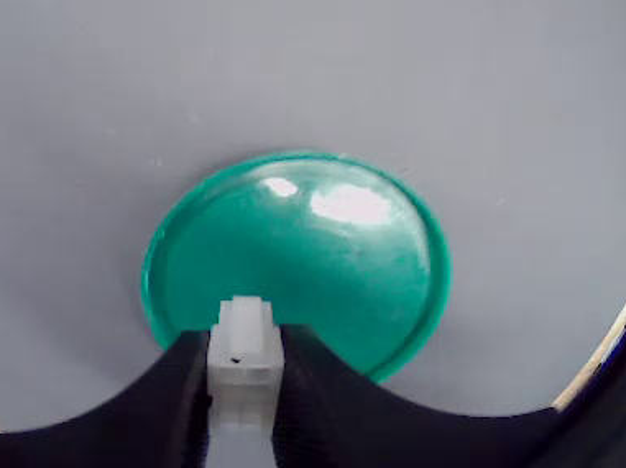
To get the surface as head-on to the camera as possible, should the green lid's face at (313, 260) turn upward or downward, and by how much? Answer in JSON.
{"turn": "up", "degrees": 19}
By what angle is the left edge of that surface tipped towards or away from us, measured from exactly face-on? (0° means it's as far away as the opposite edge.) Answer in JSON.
{"direction": "towards", "degrees": 1}
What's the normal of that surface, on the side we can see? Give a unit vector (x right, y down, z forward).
(0.02, 0.27, -0.96)
